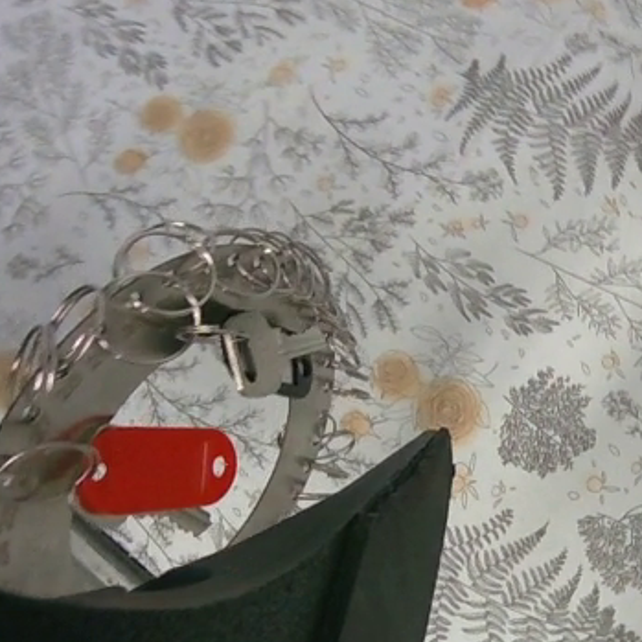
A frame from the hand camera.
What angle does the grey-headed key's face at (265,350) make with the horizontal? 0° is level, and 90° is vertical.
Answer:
83°
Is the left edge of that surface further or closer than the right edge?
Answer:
Closer
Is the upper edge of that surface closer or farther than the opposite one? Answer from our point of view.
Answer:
Closer
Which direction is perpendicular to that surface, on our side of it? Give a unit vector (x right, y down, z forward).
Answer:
(0.69, 0.43, -0.58)
